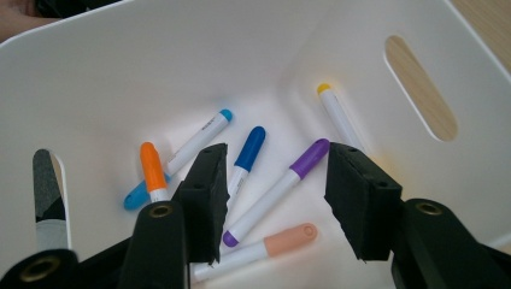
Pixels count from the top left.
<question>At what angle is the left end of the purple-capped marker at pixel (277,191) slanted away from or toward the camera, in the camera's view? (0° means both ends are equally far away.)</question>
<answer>5° toward.</answer>
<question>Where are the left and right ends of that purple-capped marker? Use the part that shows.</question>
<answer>(225,243) and (328,141)</answer>
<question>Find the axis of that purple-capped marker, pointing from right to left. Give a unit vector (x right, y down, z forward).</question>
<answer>x=-0.72, y=0.68, z=-0.15</answer>
